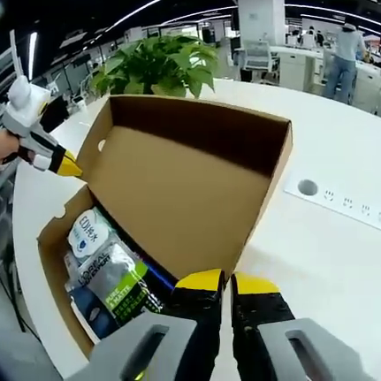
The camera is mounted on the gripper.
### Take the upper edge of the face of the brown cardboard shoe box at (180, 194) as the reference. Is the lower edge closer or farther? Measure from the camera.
Closer

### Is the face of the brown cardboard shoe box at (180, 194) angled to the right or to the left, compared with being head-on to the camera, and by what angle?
Left by 34 degrees

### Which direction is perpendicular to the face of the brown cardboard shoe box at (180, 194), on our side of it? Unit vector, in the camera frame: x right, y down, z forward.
[-0.50, -0.22, -0.83]

